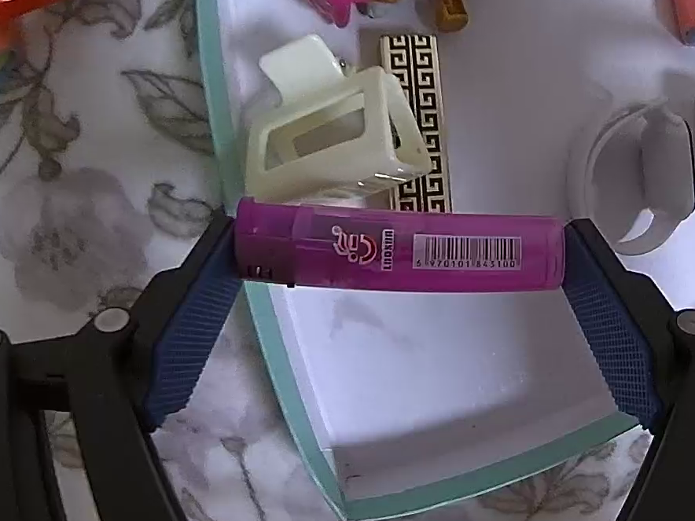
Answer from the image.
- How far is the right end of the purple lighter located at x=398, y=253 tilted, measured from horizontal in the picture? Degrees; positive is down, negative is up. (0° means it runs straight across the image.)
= 2
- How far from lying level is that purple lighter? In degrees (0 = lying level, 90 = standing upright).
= 3°
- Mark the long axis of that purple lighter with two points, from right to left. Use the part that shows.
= x=565, y=254 and x=231, y=239
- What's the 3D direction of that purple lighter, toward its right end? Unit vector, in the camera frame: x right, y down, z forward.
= x=1.00, y=0.06, z=-0.05
